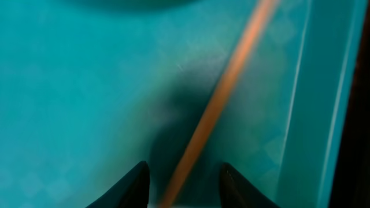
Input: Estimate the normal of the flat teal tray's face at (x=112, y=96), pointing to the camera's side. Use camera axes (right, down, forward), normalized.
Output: x=-0.07, y=0.01, z=-1.00
